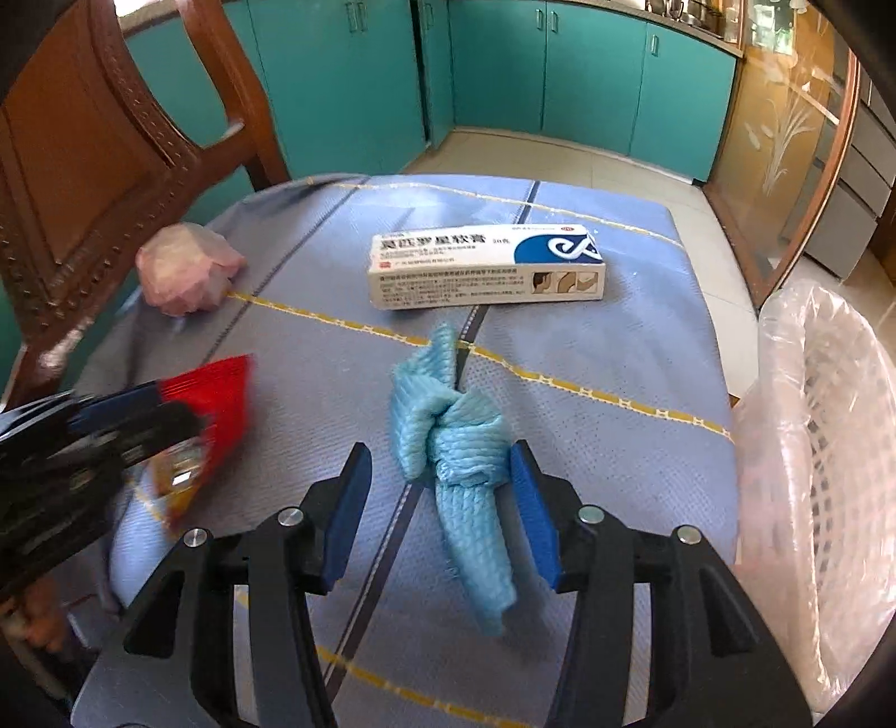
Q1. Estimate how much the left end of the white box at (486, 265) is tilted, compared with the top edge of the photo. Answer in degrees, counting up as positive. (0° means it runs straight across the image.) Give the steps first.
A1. Ends: left (367, 272); right (605, 265)
Result: -2

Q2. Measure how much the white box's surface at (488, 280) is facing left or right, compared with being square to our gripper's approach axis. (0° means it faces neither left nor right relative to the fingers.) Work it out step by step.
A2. Normal (right, down, forward): x=0.07, y=0.53, z=-0.84
Fingers: x=-0.01, y=-0.26, z=0.97
Result: 4 degrees right.

